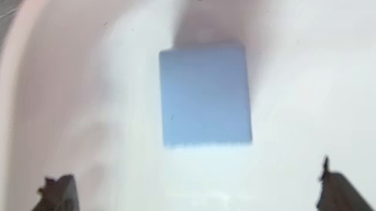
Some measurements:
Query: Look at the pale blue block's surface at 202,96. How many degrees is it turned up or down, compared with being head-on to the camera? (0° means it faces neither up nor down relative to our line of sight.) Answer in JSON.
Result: {"direction": "down", "degrees": 10}
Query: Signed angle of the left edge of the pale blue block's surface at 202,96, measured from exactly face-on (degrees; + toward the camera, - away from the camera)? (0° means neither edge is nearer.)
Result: -1
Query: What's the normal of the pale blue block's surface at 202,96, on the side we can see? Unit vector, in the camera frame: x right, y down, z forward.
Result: (-0.06, 0.19, -0.98)
